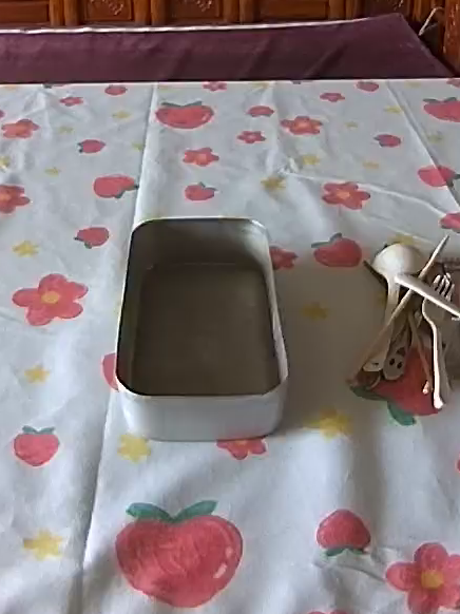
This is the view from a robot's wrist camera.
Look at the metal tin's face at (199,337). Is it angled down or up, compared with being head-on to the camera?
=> up
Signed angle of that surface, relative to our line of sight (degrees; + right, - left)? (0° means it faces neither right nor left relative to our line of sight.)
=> -2
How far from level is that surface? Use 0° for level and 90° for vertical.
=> 1 degree
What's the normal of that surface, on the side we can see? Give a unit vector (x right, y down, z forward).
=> (0.01, -0.71, -0.70)
